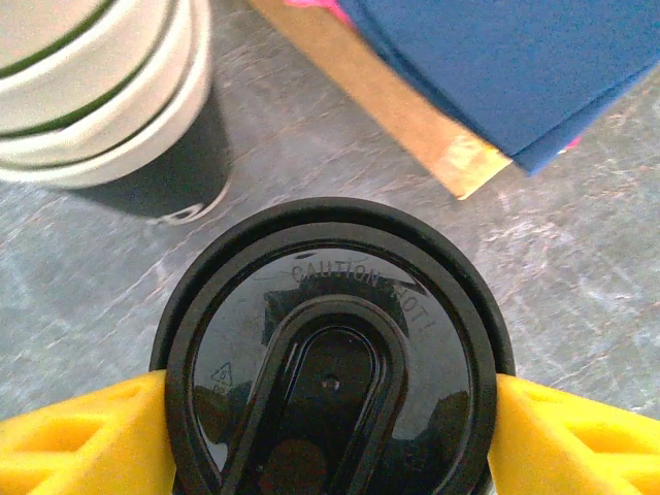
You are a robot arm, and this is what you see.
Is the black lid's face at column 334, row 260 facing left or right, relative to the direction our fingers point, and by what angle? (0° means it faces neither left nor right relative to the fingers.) 0 degrees.
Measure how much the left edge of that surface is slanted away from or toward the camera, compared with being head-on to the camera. 0 degrees.
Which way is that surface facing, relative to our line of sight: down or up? Up.
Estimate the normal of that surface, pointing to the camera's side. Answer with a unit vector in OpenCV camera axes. (0.00, -0.20, -0.98)
